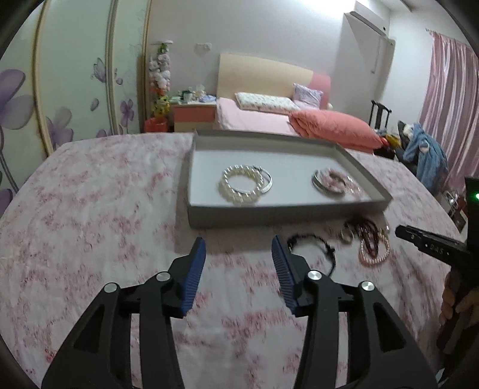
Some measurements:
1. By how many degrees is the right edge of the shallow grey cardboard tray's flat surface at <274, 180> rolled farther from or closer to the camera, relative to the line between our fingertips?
farther by 6°
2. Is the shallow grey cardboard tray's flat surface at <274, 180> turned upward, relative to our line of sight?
yes
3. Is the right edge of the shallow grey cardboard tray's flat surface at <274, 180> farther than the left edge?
yes
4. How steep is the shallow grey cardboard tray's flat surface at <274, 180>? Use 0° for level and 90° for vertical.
1°
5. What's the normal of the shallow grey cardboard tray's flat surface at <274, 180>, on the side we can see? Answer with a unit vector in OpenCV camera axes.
x=0.13, y=-0.75, z=-0.64
